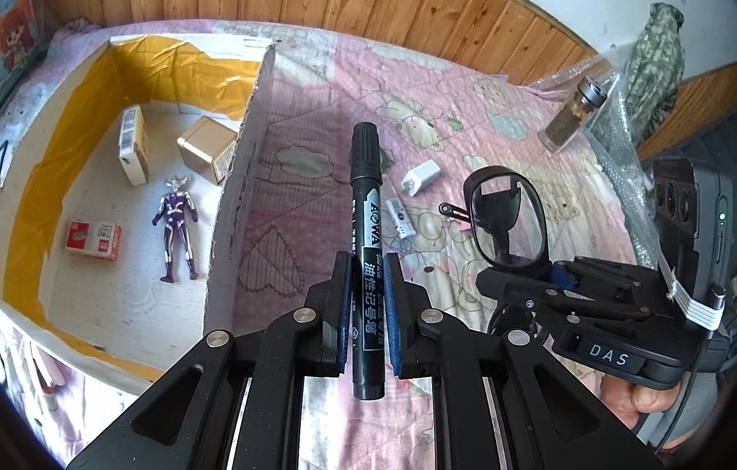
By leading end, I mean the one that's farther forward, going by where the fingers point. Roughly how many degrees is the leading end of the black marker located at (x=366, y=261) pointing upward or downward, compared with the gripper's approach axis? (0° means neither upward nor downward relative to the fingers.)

50 deg upward

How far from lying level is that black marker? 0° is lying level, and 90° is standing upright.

10 deg

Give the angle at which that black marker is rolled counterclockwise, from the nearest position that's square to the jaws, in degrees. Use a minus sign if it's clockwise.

1

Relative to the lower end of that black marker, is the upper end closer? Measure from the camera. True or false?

False

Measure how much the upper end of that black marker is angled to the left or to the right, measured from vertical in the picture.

1 deg to the left

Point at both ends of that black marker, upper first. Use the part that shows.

(x=364, y=122) and (x=369, y=399)

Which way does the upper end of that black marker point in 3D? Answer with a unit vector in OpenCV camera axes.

x=-0.02, y=-0.97, z=0.26

